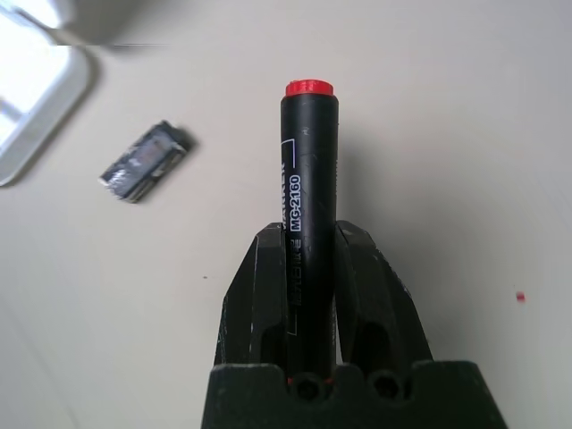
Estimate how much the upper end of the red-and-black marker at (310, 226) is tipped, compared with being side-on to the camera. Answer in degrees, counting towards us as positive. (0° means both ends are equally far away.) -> 6
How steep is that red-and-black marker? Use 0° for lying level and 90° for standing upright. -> 8°.
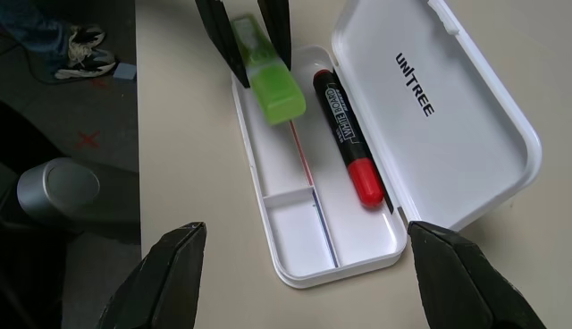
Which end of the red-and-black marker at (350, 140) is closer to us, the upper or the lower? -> Lower.
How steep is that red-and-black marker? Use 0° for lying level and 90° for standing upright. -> 0°.
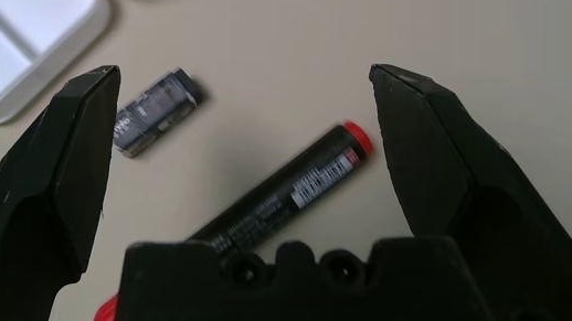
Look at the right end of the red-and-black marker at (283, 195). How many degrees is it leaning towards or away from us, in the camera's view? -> 4° away.
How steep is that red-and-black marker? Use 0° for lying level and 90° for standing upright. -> 1°.
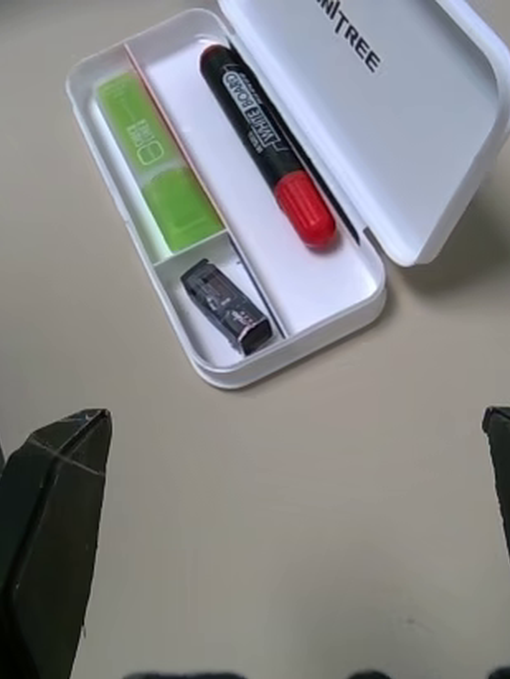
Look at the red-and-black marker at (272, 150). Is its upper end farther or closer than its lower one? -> Farther.
